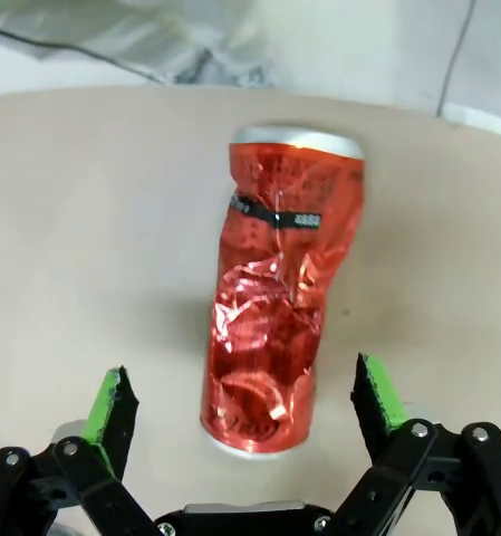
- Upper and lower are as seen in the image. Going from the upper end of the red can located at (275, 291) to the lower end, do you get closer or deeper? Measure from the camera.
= deeper
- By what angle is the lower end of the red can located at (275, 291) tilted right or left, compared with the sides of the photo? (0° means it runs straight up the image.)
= 10 deg left
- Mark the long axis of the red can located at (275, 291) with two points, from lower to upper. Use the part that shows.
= (244, 453) and (300, 128)
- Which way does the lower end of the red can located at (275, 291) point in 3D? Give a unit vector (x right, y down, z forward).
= x=-0.15, y=0.96, z=0.22
